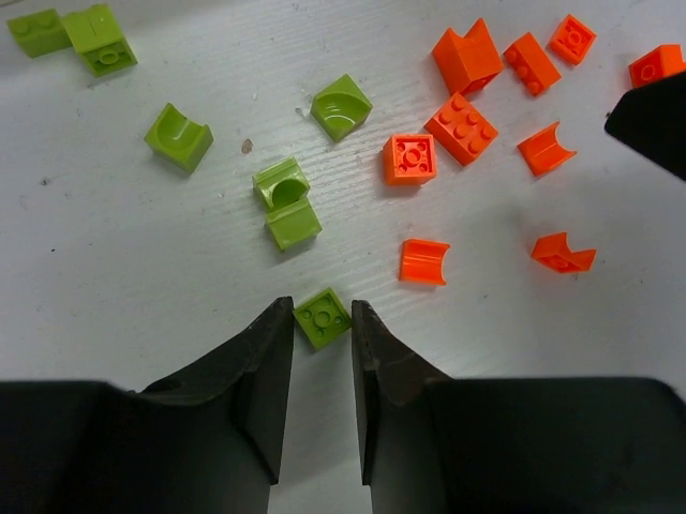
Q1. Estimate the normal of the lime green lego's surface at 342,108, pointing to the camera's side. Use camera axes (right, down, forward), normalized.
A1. [0.05, 0.38, -0.92]

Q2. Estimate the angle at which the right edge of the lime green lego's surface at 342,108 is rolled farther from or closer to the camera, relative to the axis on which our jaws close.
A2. 3 deg farther

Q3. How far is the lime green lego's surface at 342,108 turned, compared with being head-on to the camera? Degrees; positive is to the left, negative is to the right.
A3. -3

